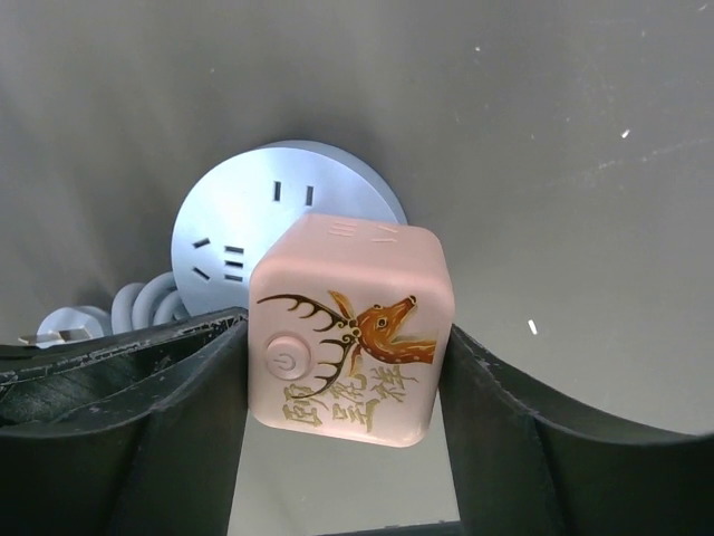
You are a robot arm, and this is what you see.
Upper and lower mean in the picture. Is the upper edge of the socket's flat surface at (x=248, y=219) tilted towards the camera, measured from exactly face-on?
yes
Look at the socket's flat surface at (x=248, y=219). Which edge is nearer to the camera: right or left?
the right edge
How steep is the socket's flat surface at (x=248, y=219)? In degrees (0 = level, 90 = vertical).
0°
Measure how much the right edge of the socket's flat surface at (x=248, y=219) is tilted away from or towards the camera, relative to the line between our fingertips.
towards the camera by 9°
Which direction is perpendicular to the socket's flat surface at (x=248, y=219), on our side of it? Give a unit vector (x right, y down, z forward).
(-0.15, 0.36, -0.92)
